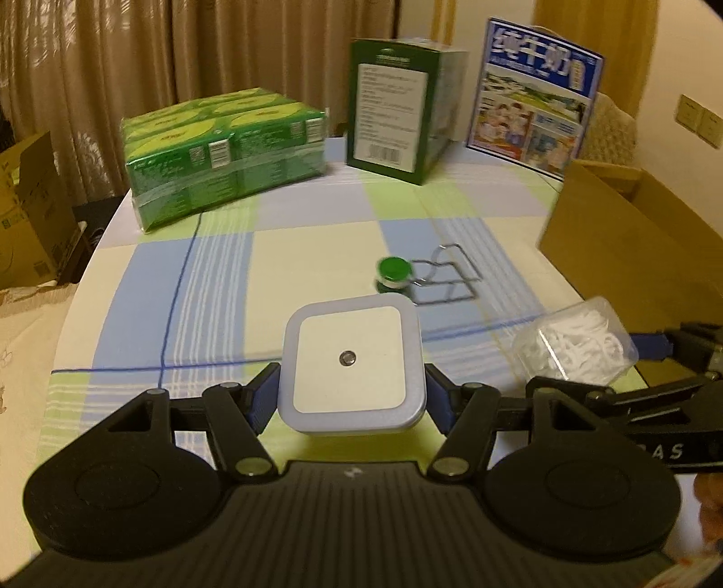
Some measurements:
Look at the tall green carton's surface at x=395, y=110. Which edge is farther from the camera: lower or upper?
The lower edge
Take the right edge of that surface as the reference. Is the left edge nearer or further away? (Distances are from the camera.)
Further away
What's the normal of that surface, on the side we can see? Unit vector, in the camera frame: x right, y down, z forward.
x=-0.40, y=0.64, z=-0.66
